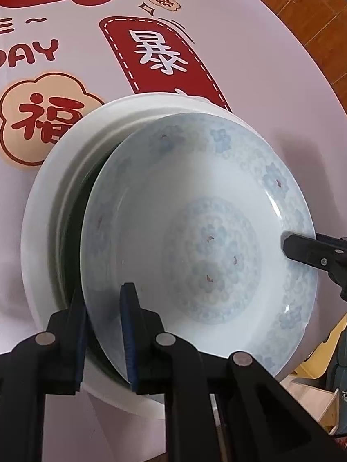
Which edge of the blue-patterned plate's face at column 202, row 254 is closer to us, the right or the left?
left

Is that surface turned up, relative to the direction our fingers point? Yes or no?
yes

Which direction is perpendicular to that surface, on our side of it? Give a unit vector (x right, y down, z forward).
[0.48, -0.12, -0.87]

